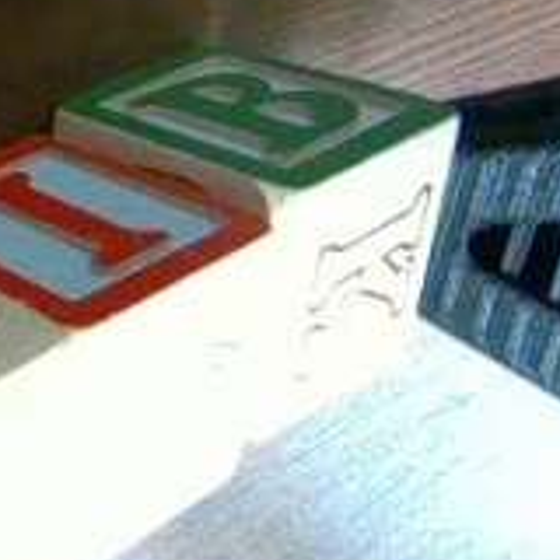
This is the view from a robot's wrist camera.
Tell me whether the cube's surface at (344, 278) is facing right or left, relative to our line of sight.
Right.

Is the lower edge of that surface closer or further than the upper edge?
Further.

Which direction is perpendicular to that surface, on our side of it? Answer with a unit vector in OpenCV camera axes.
x=0.84, y=0.34, z=-0.42

